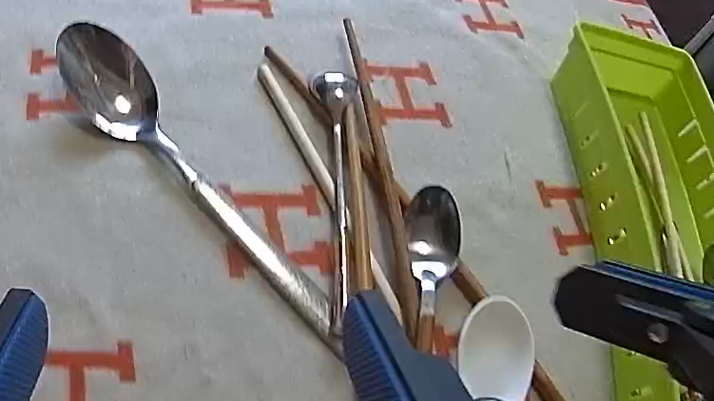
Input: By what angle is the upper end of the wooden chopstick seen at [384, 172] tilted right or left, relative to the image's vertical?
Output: left by 12°
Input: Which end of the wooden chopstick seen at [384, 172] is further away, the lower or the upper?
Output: the upper end
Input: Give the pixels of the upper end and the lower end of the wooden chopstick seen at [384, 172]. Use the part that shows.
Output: [347, 18] and [413, 328]
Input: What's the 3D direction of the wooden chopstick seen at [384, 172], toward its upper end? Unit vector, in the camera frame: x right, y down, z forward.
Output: [-0.16, -0.89, 0.44]
